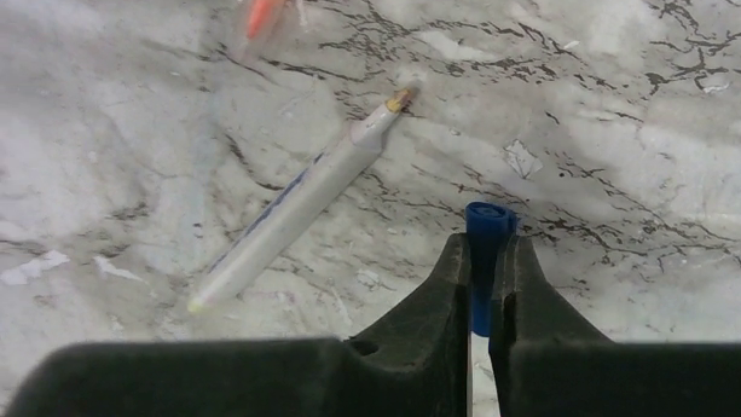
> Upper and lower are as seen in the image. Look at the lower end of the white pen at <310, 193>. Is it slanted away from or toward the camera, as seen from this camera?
away
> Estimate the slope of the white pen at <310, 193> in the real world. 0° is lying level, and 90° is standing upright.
1°
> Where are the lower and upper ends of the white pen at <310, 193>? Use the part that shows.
<192, 312> and <412, 90>
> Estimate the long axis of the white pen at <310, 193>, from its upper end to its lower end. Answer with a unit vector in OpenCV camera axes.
[-0.60, 0.58, 0.55]
